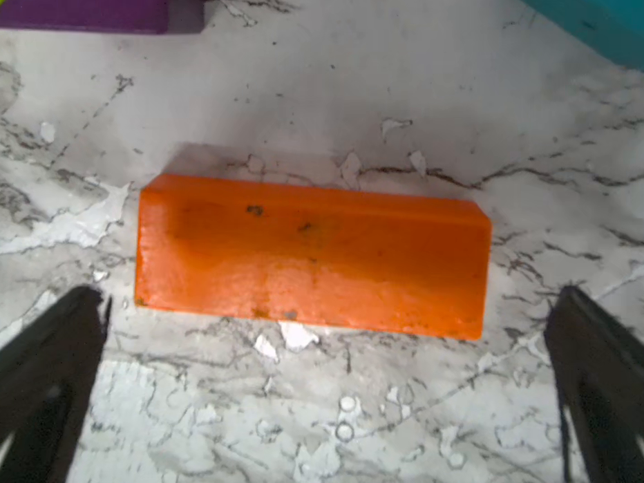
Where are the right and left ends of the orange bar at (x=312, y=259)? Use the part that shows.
(x=492, y=277) and (x=130, y=241)

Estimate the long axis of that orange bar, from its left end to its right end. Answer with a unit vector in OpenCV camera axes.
(1.00, 0.09, -0.02)

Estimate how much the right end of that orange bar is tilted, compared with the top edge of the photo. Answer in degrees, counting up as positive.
-6

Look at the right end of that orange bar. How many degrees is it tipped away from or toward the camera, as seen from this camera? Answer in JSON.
{"direction": "toward", "degrees": 2}

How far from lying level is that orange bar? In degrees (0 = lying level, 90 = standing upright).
1°

